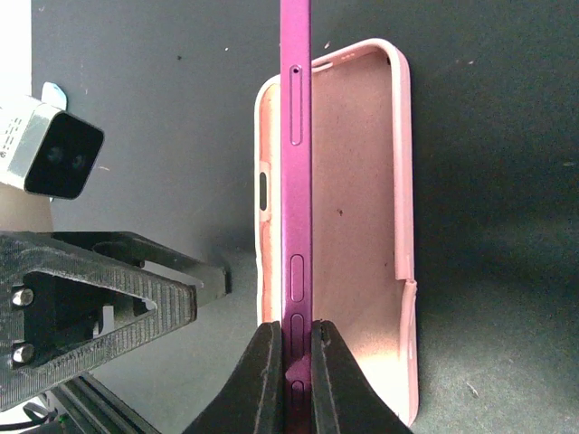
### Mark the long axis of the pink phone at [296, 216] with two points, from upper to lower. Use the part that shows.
[294, 0] and [297, 432]

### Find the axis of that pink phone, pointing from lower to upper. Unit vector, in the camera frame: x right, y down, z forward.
[0.00, -1.00, 0.02]

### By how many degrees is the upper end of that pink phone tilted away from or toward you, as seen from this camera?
2° away

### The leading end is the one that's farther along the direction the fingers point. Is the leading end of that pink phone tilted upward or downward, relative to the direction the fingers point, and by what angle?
63° up

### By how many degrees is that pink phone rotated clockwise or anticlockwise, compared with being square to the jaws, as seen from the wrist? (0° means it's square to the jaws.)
0°

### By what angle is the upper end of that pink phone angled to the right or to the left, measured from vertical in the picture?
0°

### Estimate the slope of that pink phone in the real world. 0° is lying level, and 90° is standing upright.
0°

